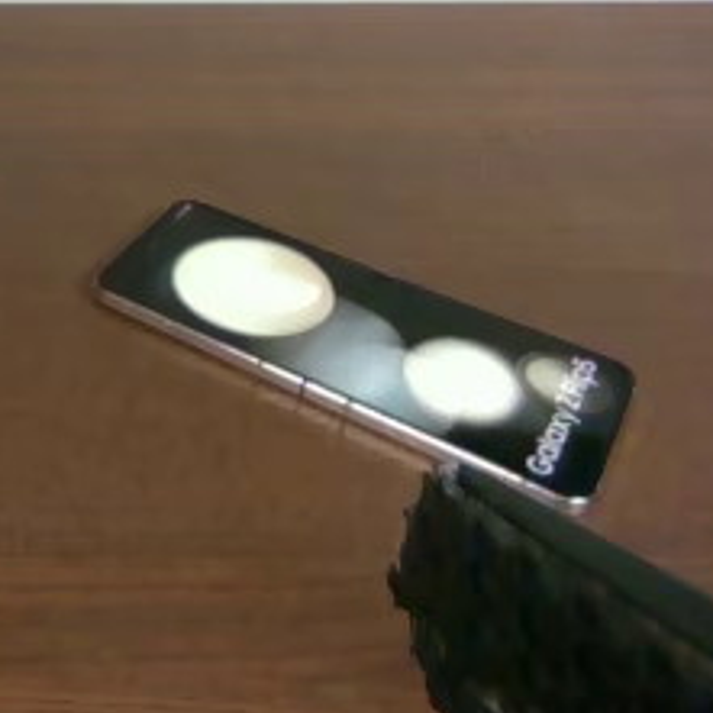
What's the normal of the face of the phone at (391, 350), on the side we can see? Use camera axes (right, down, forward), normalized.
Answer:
x=0.17, y=-0.73, z=-0.66
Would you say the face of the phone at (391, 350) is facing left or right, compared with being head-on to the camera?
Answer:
right
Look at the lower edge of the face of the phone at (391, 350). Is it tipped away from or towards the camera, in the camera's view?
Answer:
towards the camera
